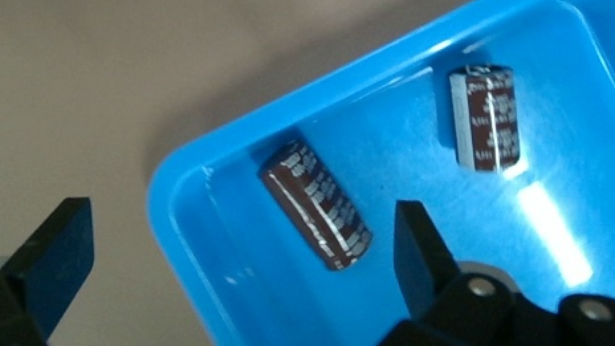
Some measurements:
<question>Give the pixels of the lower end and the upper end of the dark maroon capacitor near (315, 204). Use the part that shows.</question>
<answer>(355, 261) and (278, 150)</answer>
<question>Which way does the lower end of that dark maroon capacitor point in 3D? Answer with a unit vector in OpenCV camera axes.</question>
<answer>(0.56, 0.79, 0.26)</answer>
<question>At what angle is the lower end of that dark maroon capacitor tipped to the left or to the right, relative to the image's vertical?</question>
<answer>Right by 35°</answer>
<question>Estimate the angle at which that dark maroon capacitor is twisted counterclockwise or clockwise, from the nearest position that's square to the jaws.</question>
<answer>CCW by 33°</answer>
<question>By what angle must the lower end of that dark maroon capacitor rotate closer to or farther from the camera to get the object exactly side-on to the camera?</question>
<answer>Turn it closer to the camera by 18°</answer>
